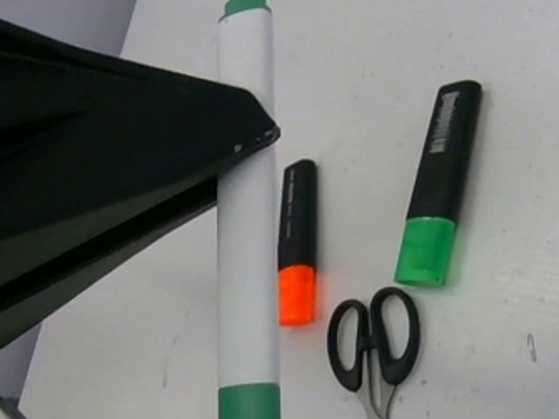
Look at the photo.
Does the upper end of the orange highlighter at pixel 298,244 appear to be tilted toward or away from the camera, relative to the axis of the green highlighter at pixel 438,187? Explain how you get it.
Ends: upper 299,159; lower 297,326
Axis, lower to upper (right, down, forward): (0.02, -0.88, 0.47)
Other ends: upper 460,79; lower 418,286
Other axis, lower to upper: (0.21, -0.93, 0.28)
Result: Away from the camera
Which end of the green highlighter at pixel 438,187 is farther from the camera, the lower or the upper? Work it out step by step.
Ends: upper 460,79; lower 418,286
Axis, lower to upper (right, down, forward): (0.21, -0.93, 0.28)
Result: The upper end
